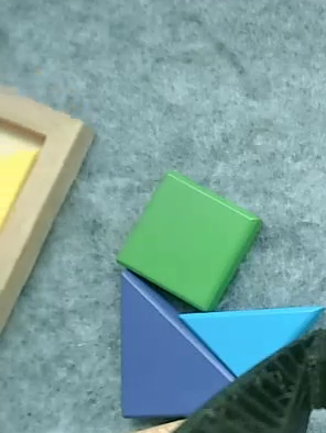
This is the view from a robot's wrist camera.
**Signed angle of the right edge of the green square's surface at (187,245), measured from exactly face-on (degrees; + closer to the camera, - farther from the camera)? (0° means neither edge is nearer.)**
21

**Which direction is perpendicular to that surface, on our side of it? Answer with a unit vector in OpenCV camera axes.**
(-0.40, -0.19, -0.90)

